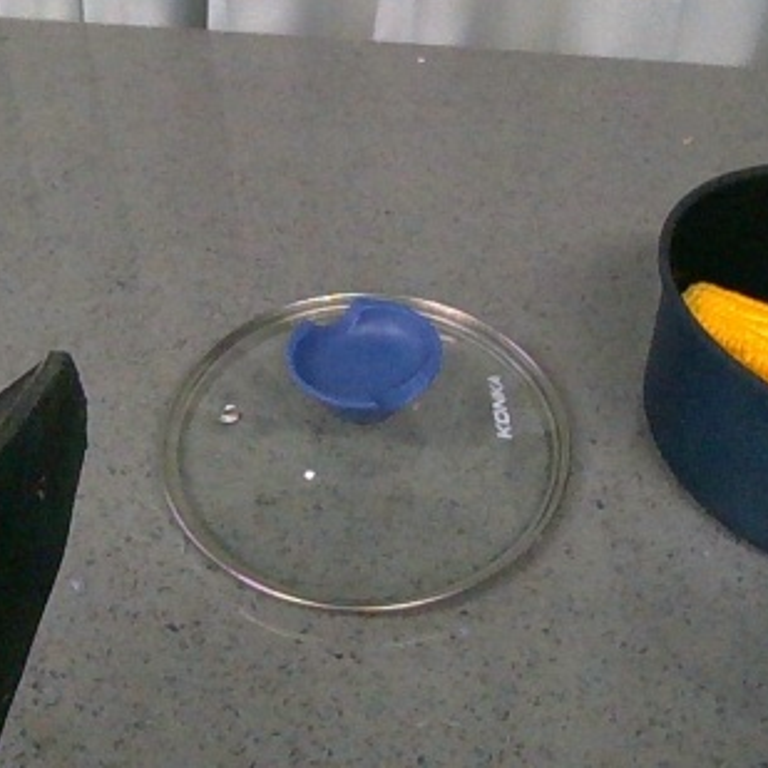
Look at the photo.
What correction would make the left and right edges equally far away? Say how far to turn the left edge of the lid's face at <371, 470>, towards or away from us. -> Turn it away from us by 1°
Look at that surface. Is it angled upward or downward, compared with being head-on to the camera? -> Upward
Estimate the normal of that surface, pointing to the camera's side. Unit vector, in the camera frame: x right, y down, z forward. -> [0.02, -0.73, -0.69]
